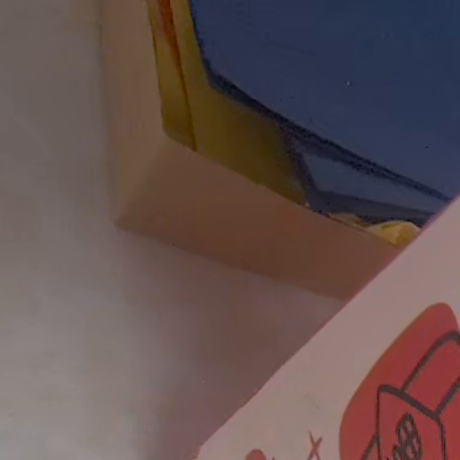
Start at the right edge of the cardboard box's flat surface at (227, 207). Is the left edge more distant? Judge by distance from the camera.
yes
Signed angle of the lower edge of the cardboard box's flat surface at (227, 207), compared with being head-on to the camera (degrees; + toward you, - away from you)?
-61
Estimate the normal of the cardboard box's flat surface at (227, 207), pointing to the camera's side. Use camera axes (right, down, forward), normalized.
(-0.12, 0.88, -0.47)
